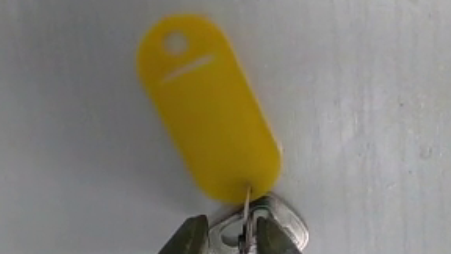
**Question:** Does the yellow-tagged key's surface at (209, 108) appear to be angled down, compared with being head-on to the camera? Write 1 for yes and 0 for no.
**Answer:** 1

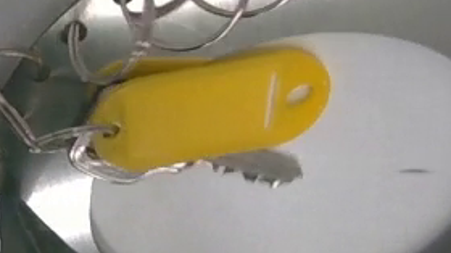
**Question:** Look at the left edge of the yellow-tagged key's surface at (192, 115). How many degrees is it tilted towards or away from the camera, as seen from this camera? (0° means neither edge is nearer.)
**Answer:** 10 degrees towards

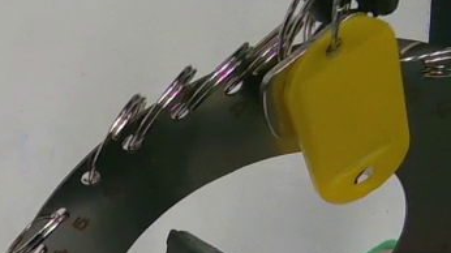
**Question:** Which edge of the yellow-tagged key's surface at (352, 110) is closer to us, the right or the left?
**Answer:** Left

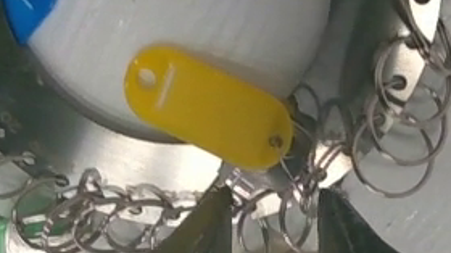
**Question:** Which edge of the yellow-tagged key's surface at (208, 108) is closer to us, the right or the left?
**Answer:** Right

